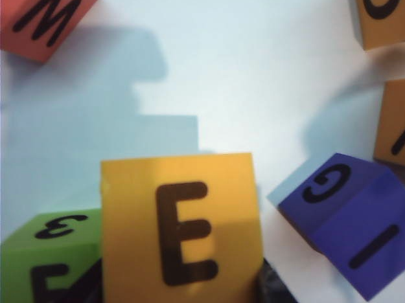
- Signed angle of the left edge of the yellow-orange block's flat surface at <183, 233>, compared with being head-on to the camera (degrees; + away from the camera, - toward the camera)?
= -8
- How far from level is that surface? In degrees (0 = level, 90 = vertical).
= 22 degrees.
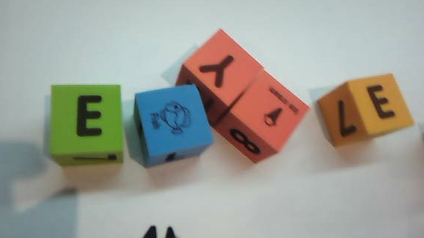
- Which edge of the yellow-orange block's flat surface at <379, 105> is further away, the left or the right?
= Right.
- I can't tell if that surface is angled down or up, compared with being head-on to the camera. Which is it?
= Up.
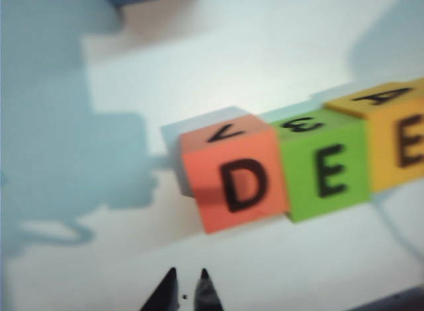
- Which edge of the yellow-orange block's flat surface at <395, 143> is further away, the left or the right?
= Right.
